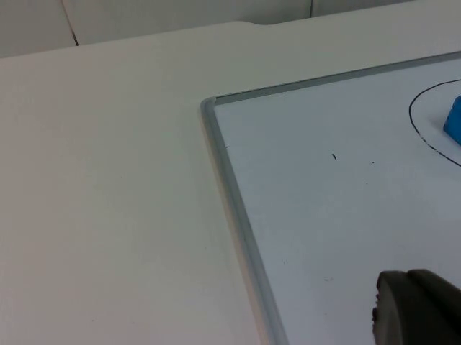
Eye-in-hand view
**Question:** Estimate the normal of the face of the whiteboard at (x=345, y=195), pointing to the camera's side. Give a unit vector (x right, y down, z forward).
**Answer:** (-0.06, -0.66, -0.75)

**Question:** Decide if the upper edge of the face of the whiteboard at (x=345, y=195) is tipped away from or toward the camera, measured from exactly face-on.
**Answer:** away

